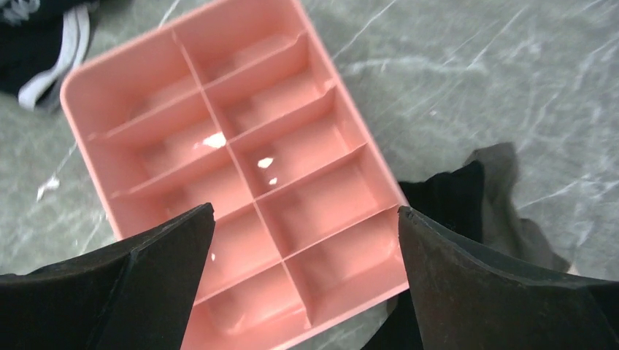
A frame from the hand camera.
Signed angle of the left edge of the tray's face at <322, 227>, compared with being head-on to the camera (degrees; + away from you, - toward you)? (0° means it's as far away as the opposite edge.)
1
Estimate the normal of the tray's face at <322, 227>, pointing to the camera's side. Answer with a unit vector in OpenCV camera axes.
(-0.05, -0.09, -0.99)
